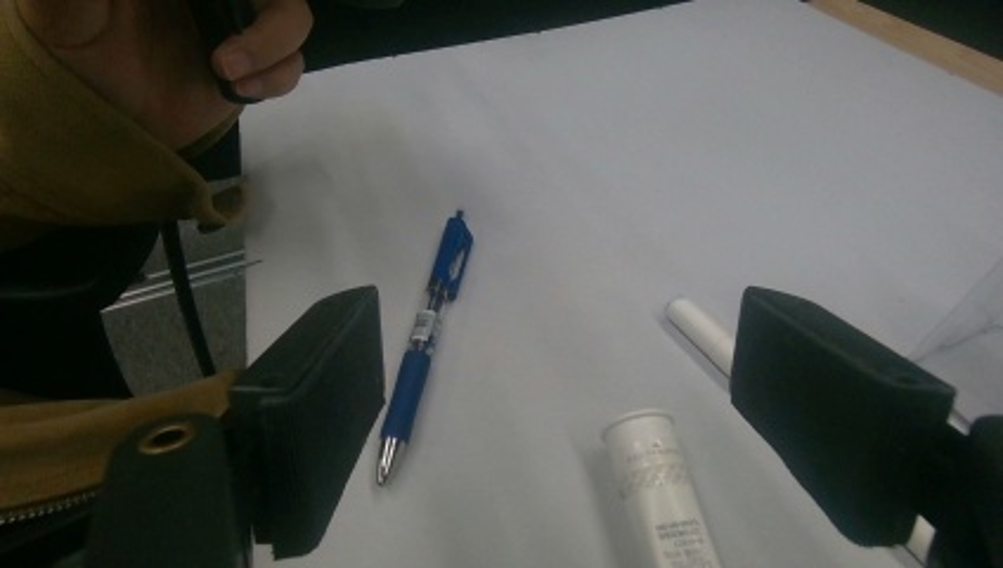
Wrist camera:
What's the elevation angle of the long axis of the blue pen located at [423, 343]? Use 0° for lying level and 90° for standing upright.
2°.

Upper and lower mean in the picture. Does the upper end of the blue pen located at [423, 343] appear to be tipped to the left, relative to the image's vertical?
No.

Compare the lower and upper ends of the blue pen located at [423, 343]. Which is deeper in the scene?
Upper.

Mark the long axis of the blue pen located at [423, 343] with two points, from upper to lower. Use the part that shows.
[466, 213] and [377, 483]

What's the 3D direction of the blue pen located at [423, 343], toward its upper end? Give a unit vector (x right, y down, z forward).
[0.16, -0.72, 0.68]

